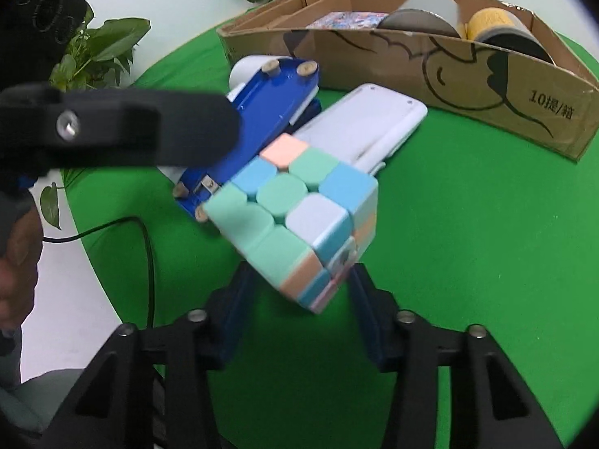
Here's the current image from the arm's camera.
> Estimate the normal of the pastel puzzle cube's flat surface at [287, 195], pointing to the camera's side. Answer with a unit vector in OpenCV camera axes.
(-0.22, -0.48, -0.85)
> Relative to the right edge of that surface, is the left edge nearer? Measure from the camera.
No.
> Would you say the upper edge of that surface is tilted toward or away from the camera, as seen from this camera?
Away.
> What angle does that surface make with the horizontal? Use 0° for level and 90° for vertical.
1 deg.
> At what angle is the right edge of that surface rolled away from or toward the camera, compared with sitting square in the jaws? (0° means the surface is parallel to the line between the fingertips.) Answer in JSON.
{"direction": "toward", "degrees": 13}
